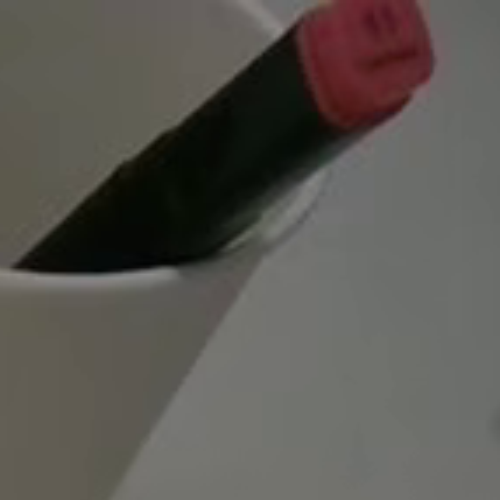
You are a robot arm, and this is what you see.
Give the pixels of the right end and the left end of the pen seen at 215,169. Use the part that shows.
430,34 and 30,285
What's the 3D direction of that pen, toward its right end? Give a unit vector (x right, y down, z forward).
(0.68, -0.33, -0.65)
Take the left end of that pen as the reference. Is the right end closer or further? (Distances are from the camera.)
Closer.
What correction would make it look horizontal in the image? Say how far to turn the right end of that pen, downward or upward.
Turn it 32 deg downward.
